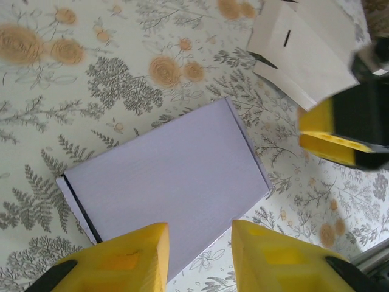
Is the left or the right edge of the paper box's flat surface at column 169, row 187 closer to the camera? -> the left edge
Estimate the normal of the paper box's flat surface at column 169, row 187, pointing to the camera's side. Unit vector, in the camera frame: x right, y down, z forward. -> [0.47, -0.19, -0.86]
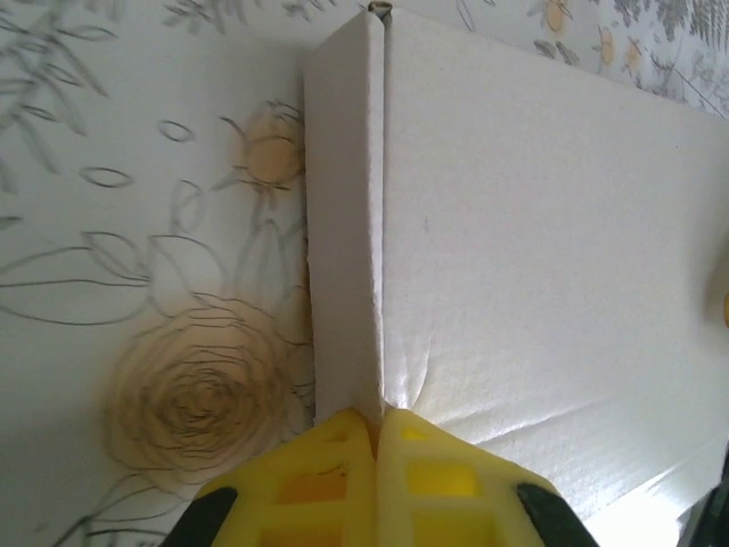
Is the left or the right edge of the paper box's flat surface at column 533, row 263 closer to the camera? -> the left edge
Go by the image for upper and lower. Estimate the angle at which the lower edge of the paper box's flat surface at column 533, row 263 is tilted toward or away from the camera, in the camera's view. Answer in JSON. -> {"direction": "away", "degrees": 8}
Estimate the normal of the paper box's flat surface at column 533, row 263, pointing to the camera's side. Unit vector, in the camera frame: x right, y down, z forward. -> [0.58, 0.10, -0.81]
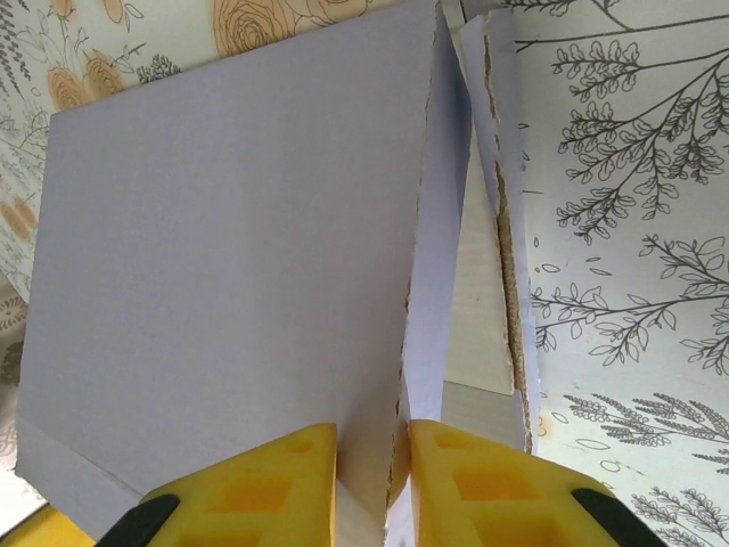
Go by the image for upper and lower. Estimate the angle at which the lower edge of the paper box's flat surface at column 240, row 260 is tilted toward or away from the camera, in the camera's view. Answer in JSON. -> {"direction": "toward", "degrees": 7}
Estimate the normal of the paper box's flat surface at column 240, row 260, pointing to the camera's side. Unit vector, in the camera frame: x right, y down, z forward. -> [-0.57, -0.06, -0.82]
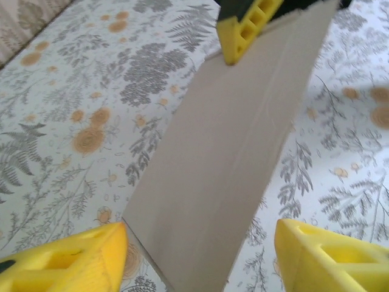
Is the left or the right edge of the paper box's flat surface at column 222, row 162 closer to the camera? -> the right edge
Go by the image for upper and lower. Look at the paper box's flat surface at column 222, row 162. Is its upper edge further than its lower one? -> yep
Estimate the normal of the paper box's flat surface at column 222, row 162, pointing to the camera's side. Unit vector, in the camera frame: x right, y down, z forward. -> [-0.73, -0.47, -0.49]
